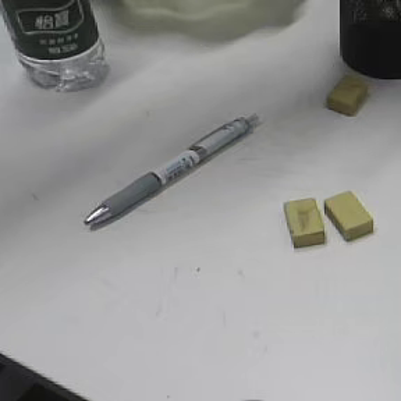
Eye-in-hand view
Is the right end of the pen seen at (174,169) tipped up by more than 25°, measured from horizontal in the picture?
yes

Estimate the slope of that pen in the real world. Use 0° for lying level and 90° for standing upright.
0°

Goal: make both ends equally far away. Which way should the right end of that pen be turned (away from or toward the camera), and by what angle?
turn it 25° toward the camera

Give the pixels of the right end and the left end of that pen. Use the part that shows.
(256,115) and (86,226)

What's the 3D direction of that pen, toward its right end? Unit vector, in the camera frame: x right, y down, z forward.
(0.73, -0.55, 0.41)

